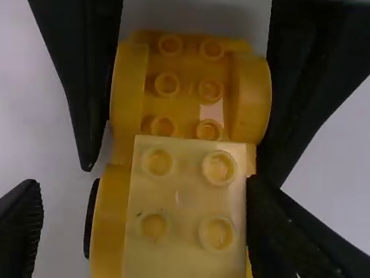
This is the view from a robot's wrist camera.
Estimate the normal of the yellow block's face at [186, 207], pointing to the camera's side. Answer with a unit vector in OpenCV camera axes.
[0.08, -0.09, -0.99]
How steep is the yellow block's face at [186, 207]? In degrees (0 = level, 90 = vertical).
5°
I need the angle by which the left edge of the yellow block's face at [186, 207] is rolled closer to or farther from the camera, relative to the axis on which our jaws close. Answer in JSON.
{"direction": "farther", "degrees": 2}
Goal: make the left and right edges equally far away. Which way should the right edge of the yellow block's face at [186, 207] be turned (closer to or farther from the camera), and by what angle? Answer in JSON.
{"turn": "closer", "degrees": 5}
